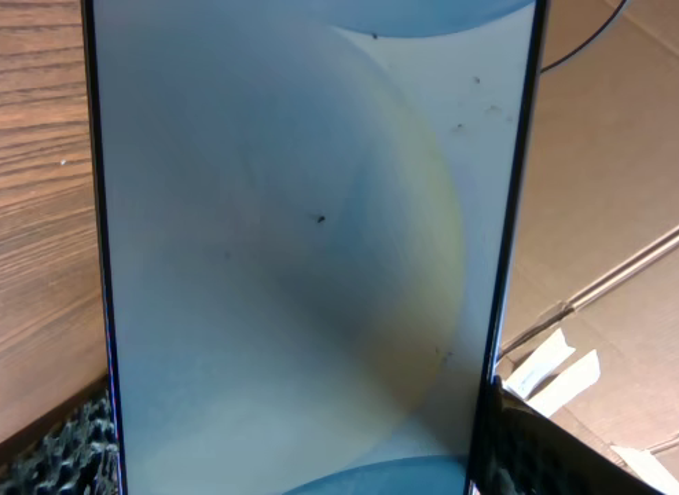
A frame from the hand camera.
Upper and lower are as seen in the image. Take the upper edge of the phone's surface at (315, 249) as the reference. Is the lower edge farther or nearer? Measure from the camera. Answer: farther
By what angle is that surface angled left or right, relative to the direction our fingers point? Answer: 1 deg left
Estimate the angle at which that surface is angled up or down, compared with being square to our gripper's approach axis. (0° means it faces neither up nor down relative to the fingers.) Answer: 10 deg up
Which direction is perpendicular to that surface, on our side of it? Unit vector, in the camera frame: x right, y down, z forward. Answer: x=0.06, y=0.27, z=-0.96
